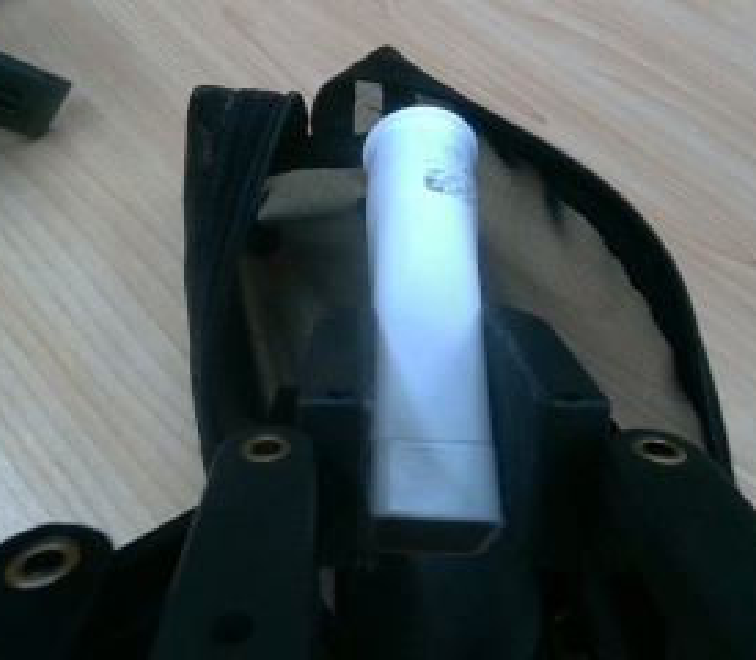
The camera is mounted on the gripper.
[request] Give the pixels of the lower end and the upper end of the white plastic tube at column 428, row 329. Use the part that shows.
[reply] column 437, row 551 and column 420, row 107
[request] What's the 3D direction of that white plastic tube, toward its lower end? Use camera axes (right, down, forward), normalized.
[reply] x=-0.01, y=0.88, z=-0.48
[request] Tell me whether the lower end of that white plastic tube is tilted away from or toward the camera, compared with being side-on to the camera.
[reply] toward
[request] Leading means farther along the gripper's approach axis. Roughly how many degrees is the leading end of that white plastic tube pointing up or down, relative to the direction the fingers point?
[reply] up by 43°
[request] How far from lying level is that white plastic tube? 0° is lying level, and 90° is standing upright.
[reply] 2°
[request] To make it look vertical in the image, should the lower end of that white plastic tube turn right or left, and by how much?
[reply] turn it left by 2°
